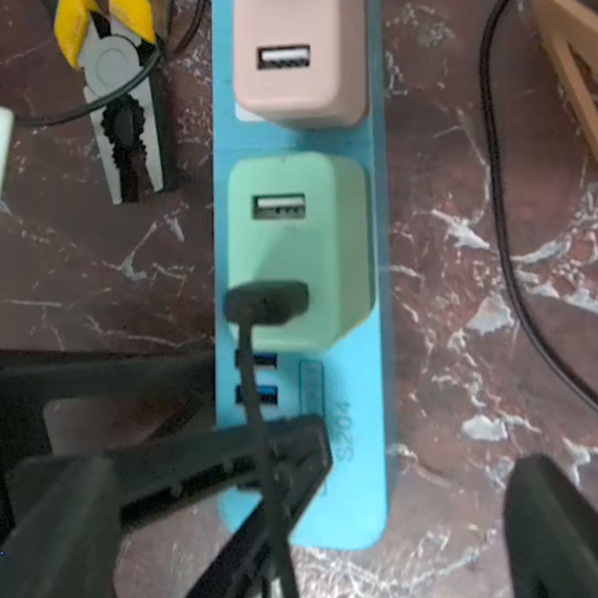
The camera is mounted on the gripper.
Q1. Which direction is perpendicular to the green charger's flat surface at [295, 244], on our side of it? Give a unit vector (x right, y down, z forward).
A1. [-0.23, 0.18, -0.96]

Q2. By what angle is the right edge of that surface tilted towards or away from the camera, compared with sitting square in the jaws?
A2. 12 degrees towards

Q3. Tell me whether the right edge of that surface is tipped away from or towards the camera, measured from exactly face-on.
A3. Towards

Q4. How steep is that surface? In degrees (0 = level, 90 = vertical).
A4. 3 degrees

